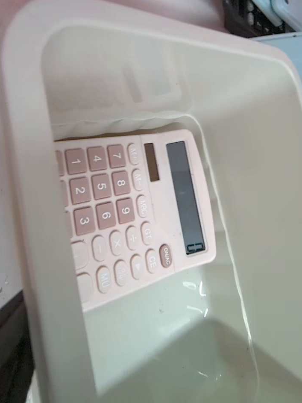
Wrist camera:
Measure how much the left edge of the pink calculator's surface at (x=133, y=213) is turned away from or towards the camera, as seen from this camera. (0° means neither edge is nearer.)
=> towards the camera by 27°
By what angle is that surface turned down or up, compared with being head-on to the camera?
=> 0°
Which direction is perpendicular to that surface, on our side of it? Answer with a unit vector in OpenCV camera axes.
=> x=0.51, y=-0.04, z=-0.86
